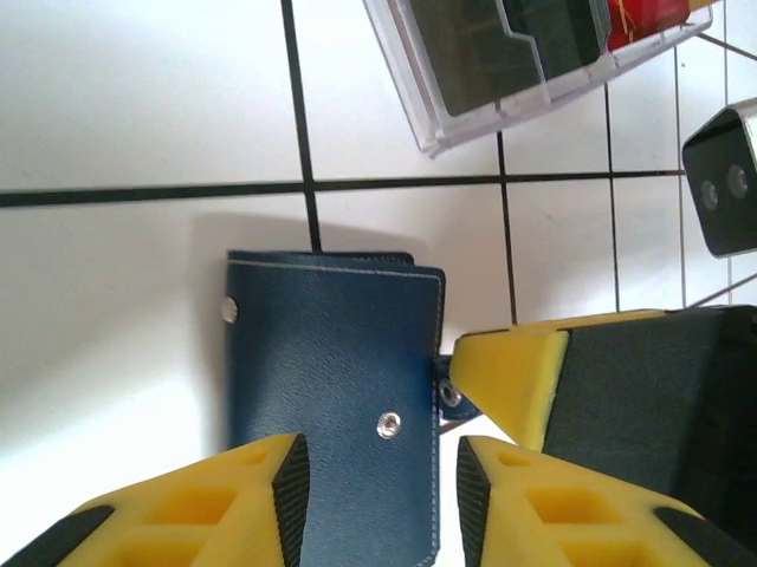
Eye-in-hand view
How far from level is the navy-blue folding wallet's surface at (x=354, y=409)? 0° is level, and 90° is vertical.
4 degrees.
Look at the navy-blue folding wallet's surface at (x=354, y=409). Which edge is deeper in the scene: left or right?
The right edge.
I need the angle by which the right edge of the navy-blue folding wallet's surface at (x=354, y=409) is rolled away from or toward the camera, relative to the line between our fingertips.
33 degrees away from the camera.
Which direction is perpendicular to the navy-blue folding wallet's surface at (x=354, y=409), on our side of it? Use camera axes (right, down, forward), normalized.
[0.55, 0.04, -0.84]
